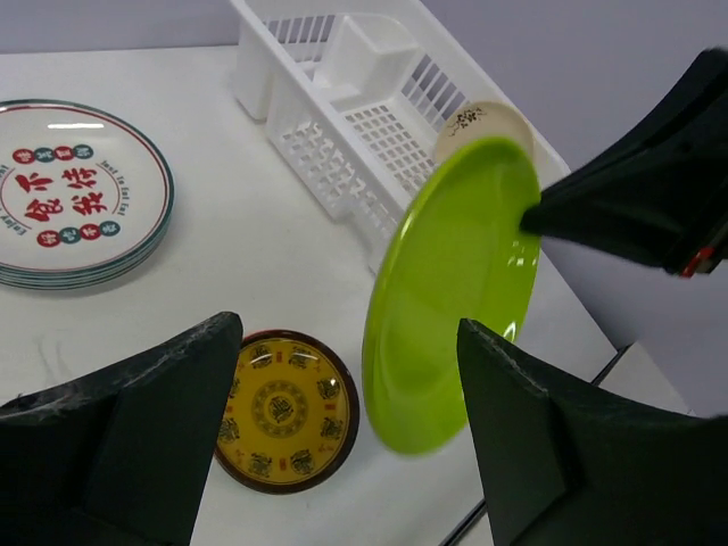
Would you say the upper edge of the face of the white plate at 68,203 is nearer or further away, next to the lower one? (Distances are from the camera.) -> further away
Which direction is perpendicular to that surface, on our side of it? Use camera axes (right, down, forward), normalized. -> [0.42, -0.48, -0.77]
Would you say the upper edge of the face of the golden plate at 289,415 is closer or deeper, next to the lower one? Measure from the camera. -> deeper
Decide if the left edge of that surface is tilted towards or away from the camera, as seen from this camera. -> towards the camera
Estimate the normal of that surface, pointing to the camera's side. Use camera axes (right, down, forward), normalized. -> [0.41, -0.48, -0.77]
